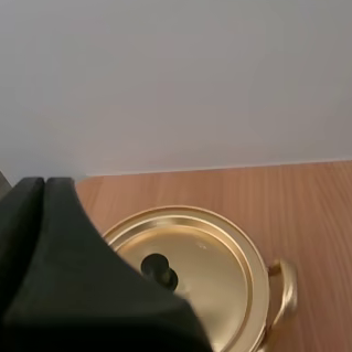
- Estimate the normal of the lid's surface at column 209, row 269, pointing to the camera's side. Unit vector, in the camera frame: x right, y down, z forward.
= (-0.26, -0.70, -0.67)
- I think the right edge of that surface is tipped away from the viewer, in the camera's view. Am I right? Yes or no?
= no
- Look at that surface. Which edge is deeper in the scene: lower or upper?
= upper
